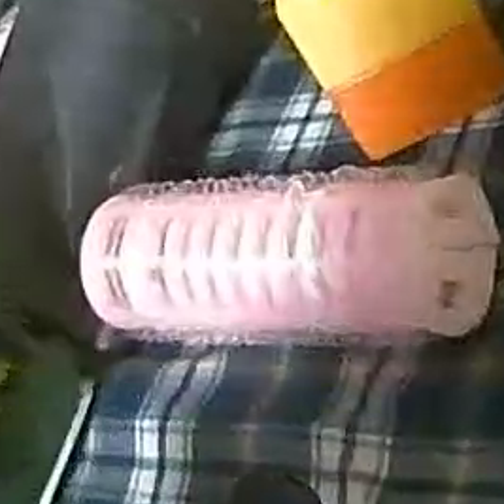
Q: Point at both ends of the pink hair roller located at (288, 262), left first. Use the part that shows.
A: (81, 275) and (497, 247)
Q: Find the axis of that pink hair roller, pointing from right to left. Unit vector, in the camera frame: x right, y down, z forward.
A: (-0.79, 0.06, 0.61)
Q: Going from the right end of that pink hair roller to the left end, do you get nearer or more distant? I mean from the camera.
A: more distant
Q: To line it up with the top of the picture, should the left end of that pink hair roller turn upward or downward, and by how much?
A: turn it upward by 4°
